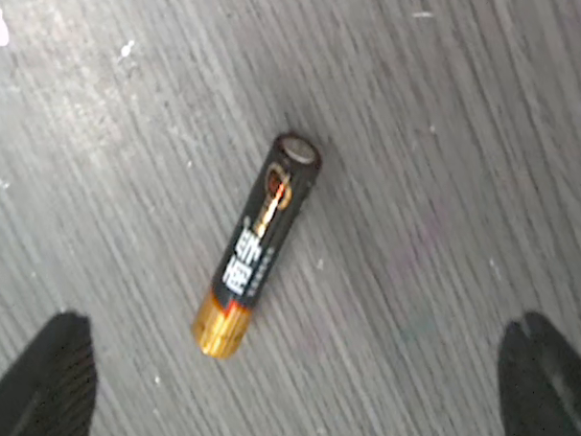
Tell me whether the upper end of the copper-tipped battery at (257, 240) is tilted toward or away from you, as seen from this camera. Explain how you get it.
Ends: upper (302, 137); lower (207, 354)
Axis, lower to upper (right, down, forward): (0.39, -0.77, -0.51)
Result: toward me
